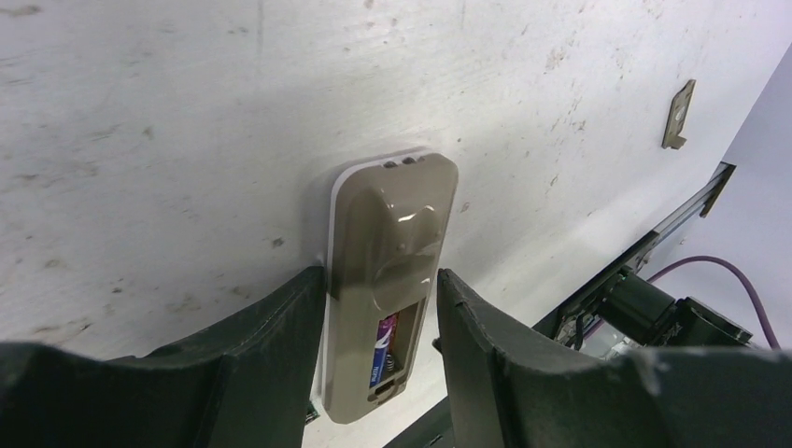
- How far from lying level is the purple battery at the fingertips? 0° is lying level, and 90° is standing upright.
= 2°
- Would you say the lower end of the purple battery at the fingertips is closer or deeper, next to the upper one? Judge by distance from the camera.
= Deeper
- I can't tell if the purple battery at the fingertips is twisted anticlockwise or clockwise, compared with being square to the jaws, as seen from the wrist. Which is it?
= Clockwise
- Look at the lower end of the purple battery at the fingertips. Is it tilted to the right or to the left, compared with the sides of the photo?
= Left
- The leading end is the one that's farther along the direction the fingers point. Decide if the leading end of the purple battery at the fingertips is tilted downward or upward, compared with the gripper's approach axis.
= Up
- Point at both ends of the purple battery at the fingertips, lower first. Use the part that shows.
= (373, 386) and (389, 312)
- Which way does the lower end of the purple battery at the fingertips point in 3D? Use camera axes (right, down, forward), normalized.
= [-0.16, 0.86, 0.48]
